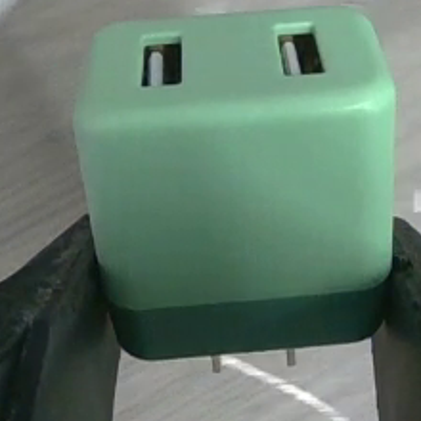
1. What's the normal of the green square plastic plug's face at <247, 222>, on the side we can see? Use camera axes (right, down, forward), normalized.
[0.03, 0.60, -0.80]
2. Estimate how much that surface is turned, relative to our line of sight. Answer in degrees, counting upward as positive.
-37
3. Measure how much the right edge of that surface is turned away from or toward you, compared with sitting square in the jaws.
away from me by 4°
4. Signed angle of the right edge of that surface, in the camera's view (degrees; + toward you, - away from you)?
-5
